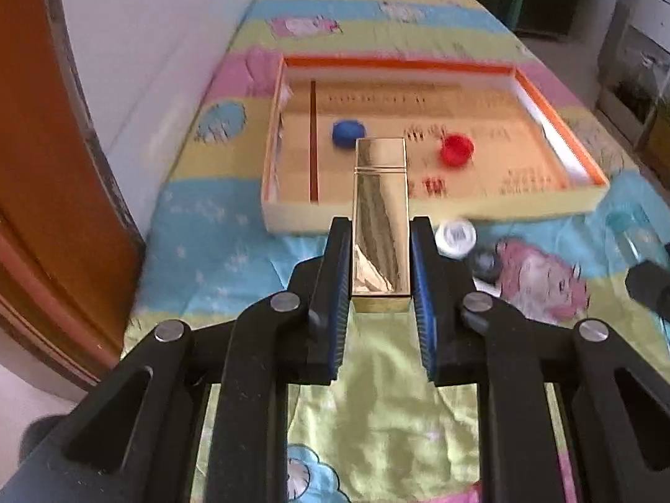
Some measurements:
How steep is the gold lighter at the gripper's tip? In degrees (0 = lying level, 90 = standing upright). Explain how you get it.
Ends: lower <384, 312>; upper <376, 138>
Axis, upper to lower (right, down, forward): x=0.00, y=0.97, z=-0.25
Up: x=0.02, y=-0.58, z=-0.82
Result: 21 deg

